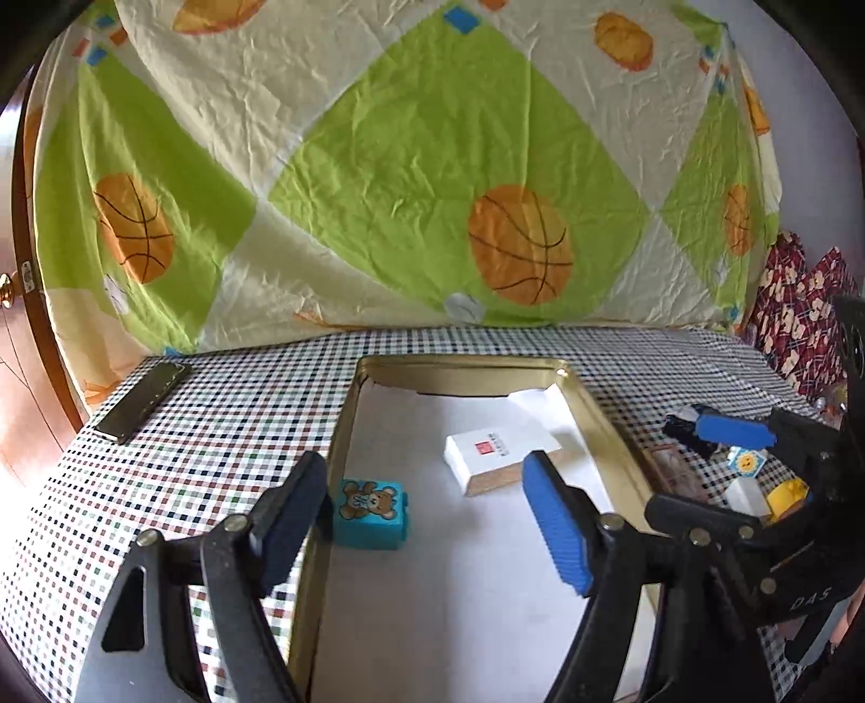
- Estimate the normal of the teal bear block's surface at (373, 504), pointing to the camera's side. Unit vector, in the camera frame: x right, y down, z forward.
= [0.06, -0.87, -0.49]
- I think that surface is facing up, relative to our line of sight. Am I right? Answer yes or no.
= yes
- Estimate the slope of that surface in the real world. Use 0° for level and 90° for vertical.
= 4 degrees
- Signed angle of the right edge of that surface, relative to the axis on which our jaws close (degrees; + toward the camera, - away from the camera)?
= -2
